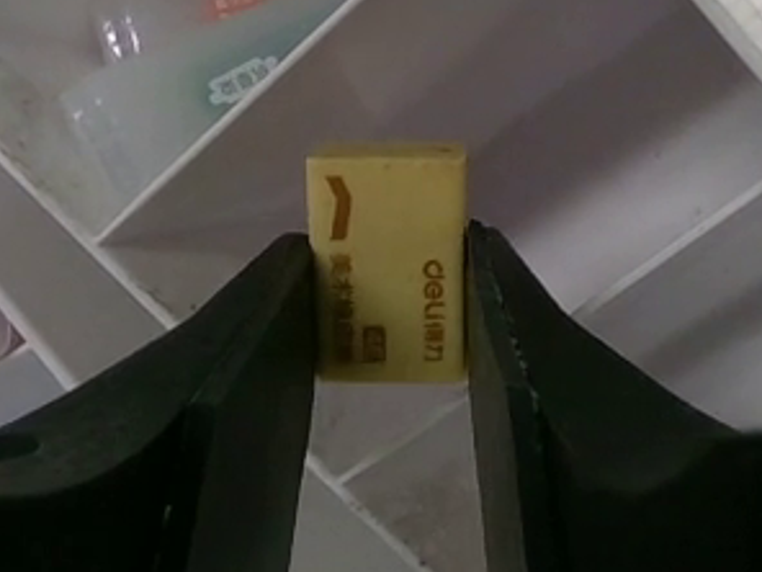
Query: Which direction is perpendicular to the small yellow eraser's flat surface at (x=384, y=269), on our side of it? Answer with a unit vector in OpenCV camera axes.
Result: [-0.02, 0.28, -0.96]
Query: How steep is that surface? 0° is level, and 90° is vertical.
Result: 29°
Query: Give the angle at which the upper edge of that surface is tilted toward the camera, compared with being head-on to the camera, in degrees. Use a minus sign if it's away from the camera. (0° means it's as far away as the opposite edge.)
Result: 15
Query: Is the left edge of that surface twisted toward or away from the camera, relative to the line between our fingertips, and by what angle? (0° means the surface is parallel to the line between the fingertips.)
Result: 1° toward
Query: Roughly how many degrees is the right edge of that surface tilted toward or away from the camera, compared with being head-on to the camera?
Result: 1° toward
